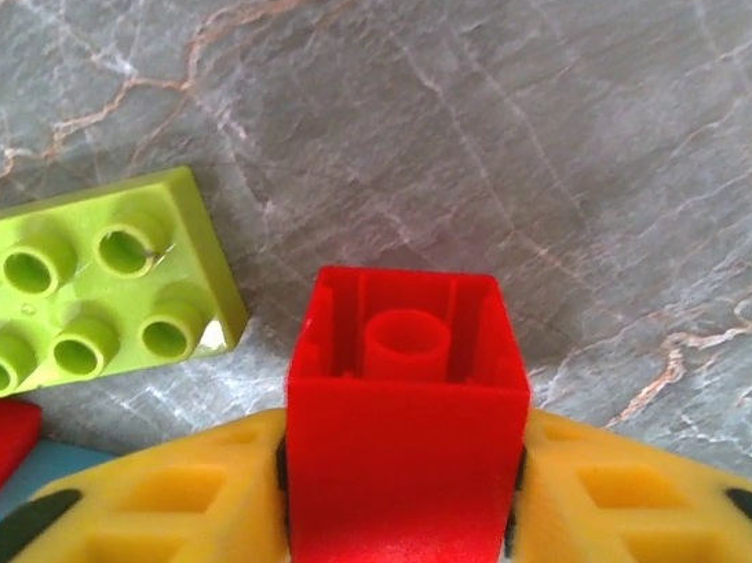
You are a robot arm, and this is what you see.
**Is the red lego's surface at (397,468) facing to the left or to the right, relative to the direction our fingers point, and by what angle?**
2 deg right

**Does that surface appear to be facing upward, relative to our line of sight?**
no

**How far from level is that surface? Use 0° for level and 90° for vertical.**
4 deg

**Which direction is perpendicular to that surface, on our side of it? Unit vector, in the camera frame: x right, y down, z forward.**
x=-0.01, y=0.43, z=-0.90

